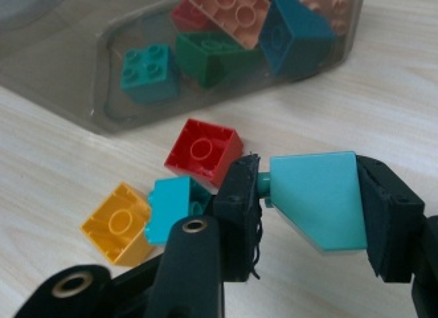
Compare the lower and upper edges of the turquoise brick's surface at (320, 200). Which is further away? The upper edge
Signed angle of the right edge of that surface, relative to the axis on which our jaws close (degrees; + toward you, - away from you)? 6
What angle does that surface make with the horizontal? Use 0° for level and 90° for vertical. 5 degrees
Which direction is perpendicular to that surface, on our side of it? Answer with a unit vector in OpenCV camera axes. x=-0.29, y=-0.35, z=-0.89
